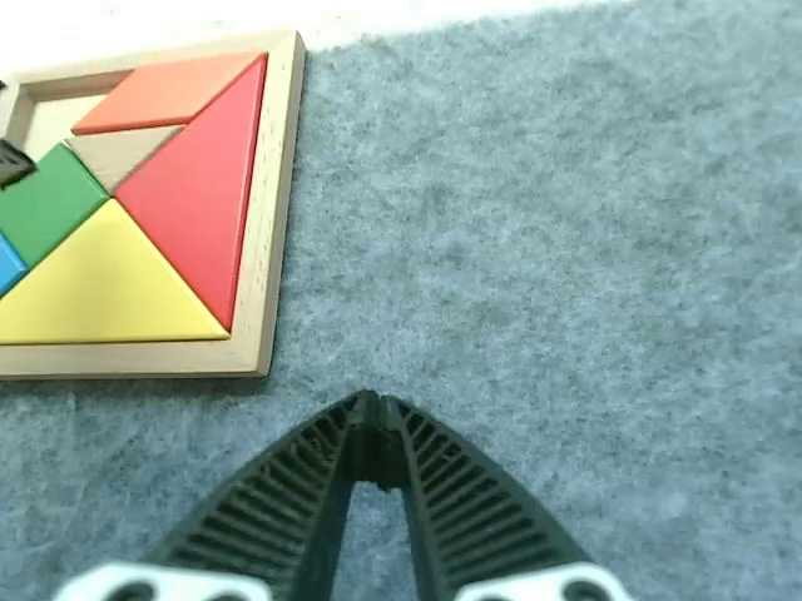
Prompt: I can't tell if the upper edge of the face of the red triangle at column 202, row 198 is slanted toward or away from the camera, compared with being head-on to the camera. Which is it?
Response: Away

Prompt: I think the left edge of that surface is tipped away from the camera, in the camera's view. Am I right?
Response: Yes

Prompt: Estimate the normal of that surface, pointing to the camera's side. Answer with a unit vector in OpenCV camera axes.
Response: [-0.22, -0.30, -0.93]

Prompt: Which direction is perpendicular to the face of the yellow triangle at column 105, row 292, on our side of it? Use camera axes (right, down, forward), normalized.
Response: [-0.22, -0.30, -0.93]

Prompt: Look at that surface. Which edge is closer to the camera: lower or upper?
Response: Lower

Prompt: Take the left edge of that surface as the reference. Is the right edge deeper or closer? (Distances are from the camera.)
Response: Closer

